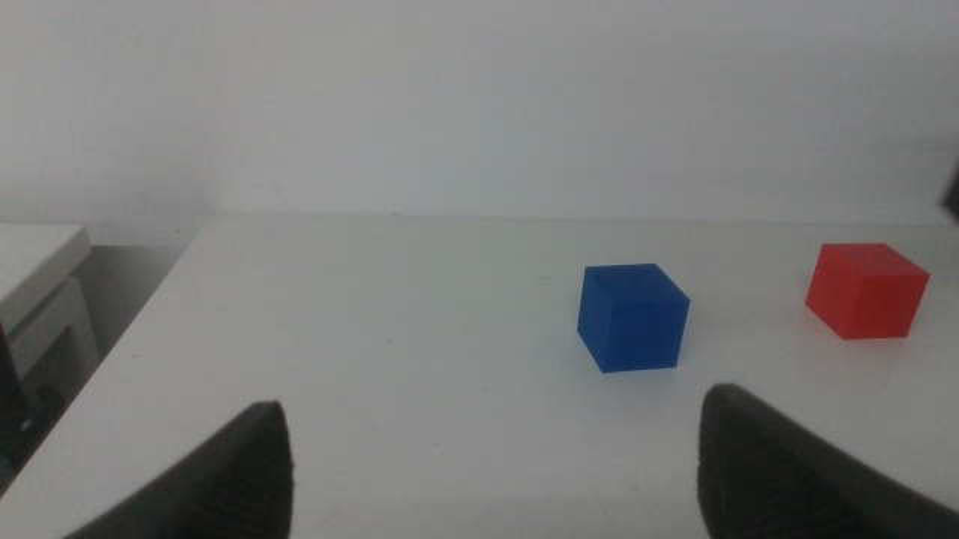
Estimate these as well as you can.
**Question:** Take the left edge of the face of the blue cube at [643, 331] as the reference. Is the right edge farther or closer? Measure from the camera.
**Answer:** farther

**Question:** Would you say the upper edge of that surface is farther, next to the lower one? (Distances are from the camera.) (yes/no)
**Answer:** no

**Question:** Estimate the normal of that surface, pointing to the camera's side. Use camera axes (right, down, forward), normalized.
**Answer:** x=0.18, y=0.53, z=-0.83

